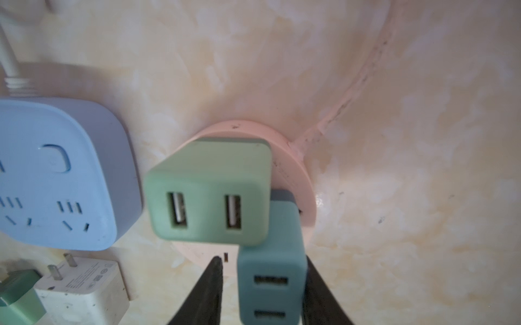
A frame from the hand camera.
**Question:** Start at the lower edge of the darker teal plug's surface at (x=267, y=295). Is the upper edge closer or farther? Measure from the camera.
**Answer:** Closer.

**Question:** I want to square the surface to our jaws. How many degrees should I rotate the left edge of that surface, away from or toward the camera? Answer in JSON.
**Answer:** {"turn": "toward", "degrees": 4}

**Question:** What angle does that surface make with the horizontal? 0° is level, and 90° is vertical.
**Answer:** 1°.

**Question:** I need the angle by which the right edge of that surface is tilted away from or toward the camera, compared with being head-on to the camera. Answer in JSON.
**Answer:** {"direction": "toward", "degrees": 2}

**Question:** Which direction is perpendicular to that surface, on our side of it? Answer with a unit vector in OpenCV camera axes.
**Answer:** [-0.05, 0.35, -0.94]

